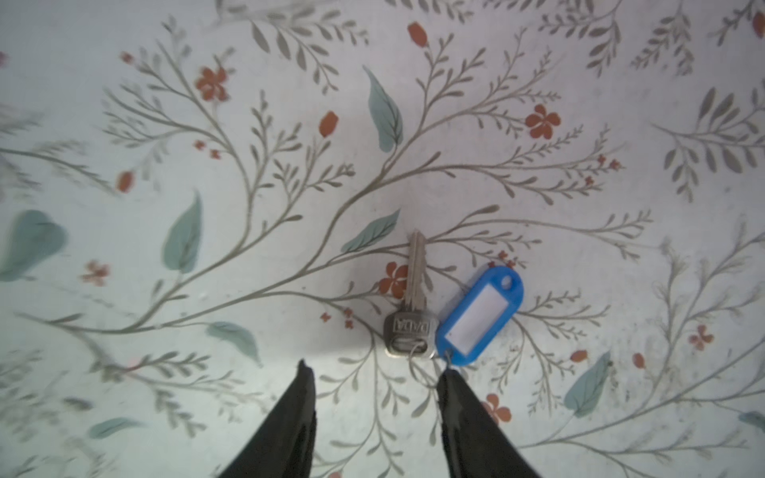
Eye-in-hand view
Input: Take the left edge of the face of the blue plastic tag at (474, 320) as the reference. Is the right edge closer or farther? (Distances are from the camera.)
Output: Farther.
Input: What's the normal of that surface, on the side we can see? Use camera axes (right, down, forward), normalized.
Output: [0.10, 0.10, -0.99]
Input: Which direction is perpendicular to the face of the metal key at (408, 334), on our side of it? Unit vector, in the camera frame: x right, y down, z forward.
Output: [0.06, 0.18, -0.98]
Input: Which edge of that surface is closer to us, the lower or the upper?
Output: Upper.
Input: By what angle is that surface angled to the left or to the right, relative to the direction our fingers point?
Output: Right by 3 deg.
